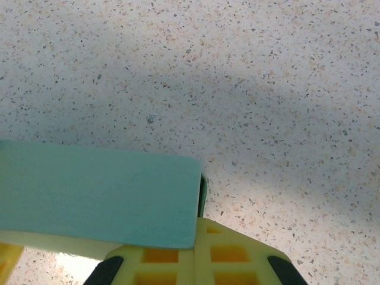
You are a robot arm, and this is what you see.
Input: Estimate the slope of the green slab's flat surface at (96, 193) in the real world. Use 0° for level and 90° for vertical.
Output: 36 degrees
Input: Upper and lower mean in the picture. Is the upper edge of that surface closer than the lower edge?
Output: No
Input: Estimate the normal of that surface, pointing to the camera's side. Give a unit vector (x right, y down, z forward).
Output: (0.01, -0.70, -0.71)
